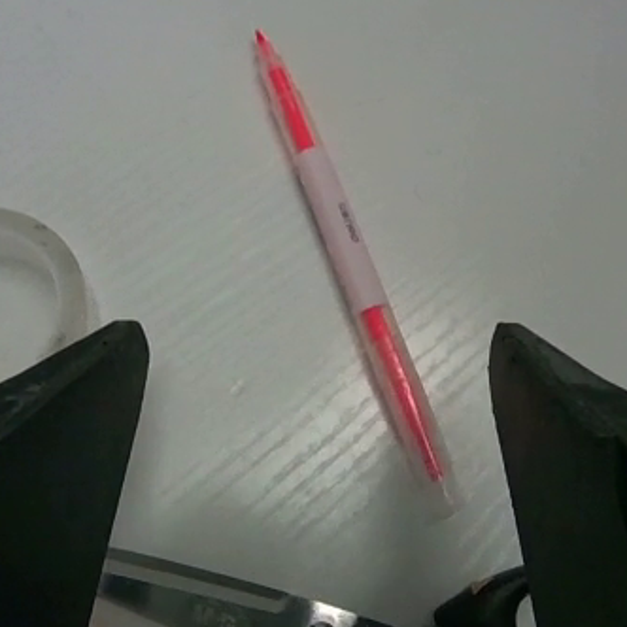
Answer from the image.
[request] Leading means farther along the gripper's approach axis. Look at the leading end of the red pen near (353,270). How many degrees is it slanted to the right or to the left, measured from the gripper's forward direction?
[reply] left by 21 degrees
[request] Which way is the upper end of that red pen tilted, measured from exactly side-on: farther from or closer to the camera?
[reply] farther
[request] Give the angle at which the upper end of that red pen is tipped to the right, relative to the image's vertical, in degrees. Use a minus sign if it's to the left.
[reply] -21
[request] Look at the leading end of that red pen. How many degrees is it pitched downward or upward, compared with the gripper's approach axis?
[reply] up by 21 degrees
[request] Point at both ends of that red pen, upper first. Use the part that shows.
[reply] (260,30) and (448,513)
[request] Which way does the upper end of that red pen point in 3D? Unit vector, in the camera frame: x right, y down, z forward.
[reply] [-0.33, -0.91, 0.24]
